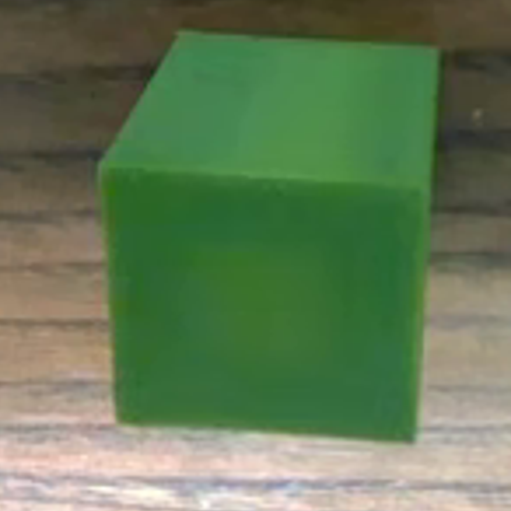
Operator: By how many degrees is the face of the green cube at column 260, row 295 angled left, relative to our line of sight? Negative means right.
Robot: 11
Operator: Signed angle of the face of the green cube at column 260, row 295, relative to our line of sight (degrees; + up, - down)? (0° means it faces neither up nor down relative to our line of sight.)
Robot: -33
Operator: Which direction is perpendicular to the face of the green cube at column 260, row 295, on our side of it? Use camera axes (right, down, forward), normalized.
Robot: (-0.17, 0.51, -0.84)
